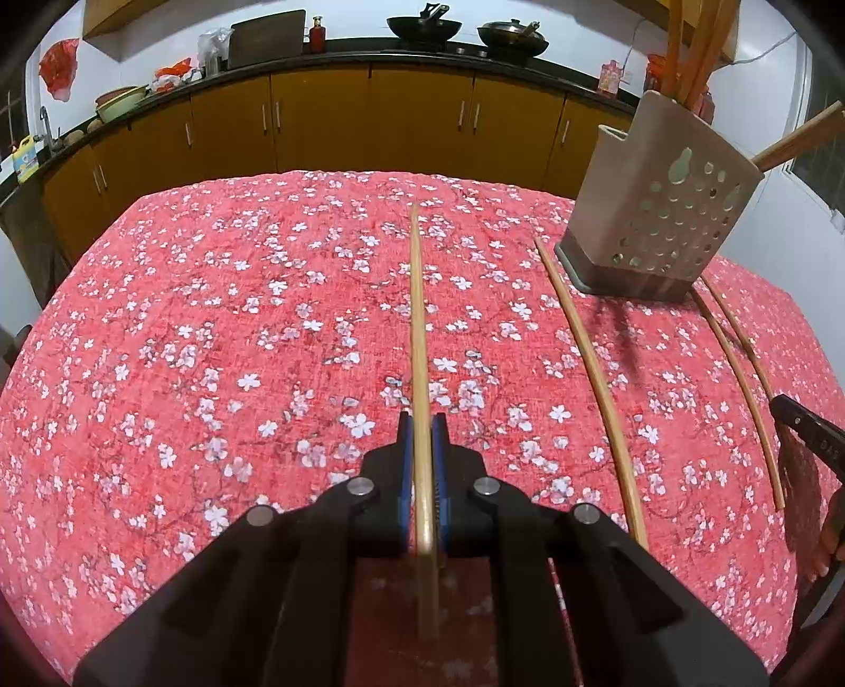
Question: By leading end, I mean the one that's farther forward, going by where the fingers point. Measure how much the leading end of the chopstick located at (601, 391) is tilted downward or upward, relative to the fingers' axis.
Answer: up by 36 degrees

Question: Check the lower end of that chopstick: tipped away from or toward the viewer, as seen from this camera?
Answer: toward

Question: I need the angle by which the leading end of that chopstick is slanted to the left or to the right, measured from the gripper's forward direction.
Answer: left by 1 degree

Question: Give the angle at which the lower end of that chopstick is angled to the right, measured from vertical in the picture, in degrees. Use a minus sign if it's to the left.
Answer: 18

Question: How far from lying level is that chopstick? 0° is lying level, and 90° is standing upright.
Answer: 1 degree

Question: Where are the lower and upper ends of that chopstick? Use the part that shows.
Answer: (640, 552) and (534, 237)

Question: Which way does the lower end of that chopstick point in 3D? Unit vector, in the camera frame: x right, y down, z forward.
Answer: [0.03, 0.78, -0.63]

